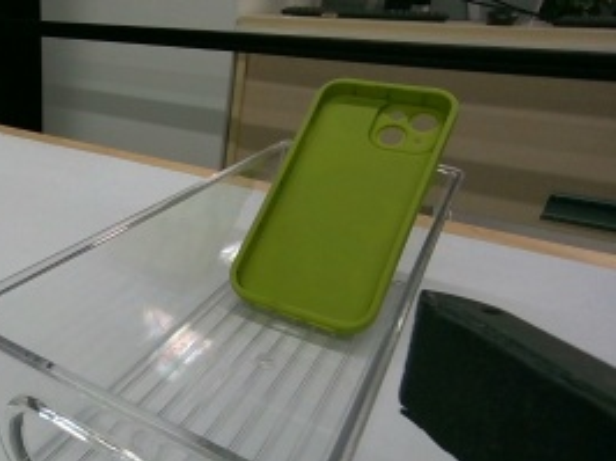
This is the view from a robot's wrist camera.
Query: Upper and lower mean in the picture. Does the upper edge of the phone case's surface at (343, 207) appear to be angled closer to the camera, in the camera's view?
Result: no
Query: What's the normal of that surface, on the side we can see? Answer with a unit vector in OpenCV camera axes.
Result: [-0.02, -0.51, -0.86]
